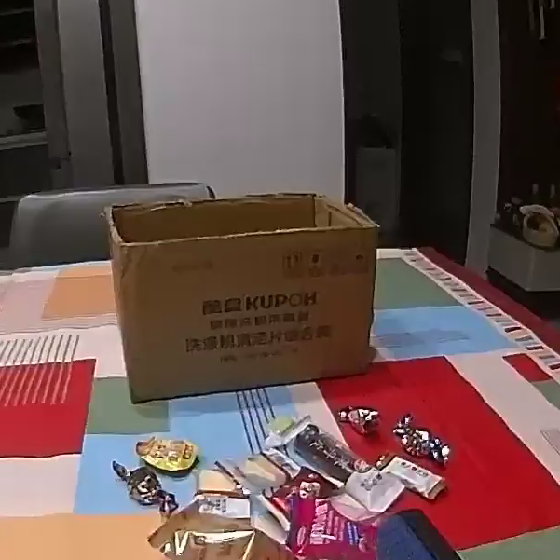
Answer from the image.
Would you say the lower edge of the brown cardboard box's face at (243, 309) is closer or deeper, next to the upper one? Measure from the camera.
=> Deeper.
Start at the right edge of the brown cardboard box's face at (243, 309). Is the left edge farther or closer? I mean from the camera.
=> Closer.
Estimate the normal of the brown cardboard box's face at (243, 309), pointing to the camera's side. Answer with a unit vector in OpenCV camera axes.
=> x=0.31, y=0.35, z=-0.88
